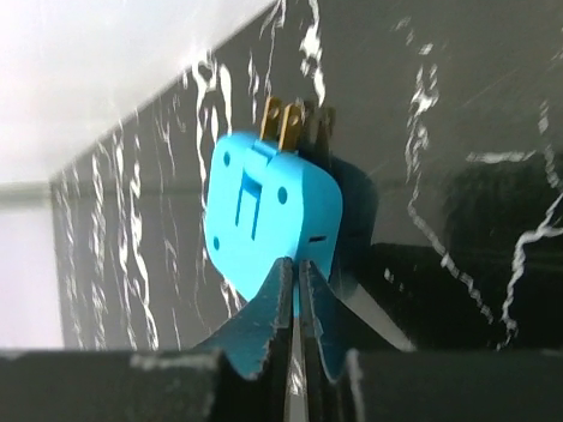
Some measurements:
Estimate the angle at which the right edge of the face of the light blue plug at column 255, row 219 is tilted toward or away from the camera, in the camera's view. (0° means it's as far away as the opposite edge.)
61 degrees toward the camera.
